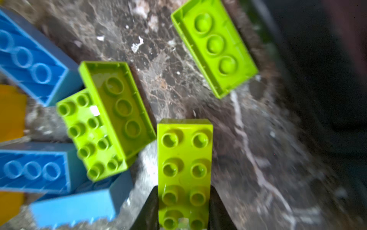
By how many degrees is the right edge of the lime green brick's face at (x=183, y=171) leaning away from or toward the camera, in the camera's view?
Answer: toward by 1 degree
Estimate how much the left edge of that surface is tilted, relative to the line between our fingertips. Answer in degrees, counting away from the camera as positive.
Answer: 2
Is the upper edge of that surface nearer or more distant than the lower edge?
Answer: nearer
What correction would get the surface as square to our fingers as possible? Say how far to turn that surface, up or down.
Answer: turn it down by 20 degrees
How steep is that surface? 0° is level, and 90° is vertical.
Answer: 2 degrees
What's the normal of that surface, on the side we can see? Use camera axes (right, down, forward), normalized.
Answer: (-0.02, 0.10, -1.00)
